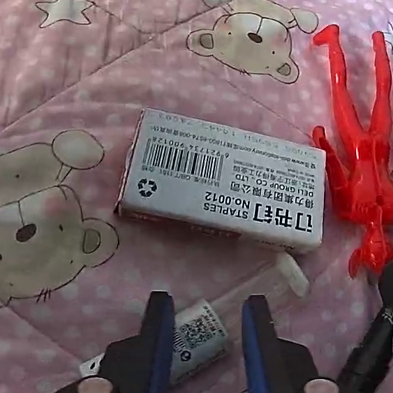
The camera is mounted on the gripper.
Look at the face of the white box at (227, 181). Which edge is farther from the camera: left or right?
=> Right
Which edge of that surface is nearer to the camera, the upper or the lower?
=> Lower
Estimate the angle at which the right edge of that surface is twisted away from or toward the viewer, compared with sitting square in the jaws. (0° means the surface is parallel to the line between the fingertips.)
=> 11 deg away
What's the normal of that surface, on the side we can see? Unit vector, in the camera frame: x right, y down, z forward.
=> [0.18, -0.34, -0.92]
